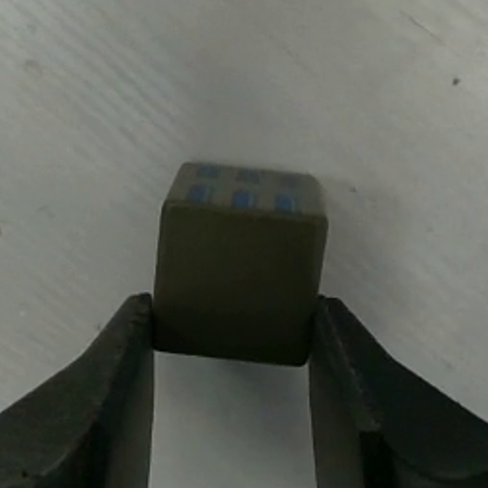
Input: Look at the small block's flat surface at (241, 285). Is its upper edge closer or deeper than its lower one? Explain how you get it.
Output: Normal (right, down, forward): [-0.08, 0.31, -0.95]
Result: closer
